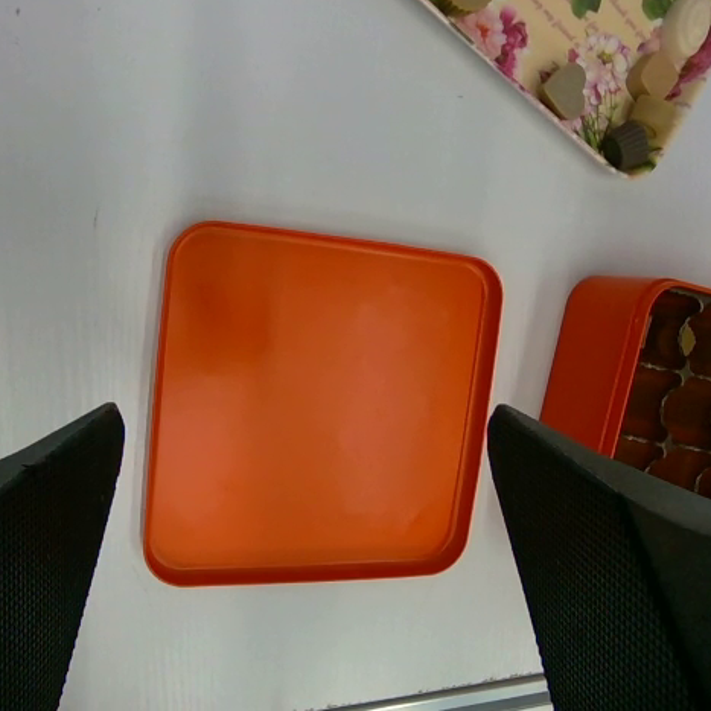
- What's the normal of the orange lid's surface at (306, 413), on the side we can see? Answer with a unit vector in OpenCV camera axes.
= [0.37, 0.15, -0.92]
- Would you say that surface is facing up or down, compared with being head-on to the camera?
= Down
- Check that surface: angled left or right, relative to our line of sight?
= Right
